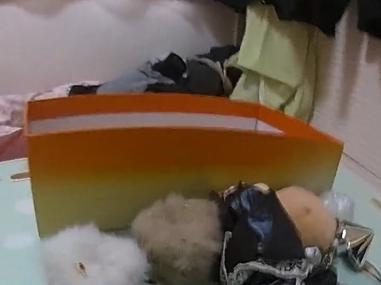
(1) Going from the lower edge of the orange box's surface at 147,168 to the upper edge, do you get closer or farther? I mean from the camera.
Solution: closer
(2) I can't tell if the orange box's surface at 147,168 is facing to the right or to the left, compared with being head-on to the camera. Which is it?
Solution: right
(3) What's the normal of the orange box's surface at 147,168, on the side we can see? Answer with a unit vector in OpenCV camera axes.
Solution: (0.39, 0.29, -0.87)
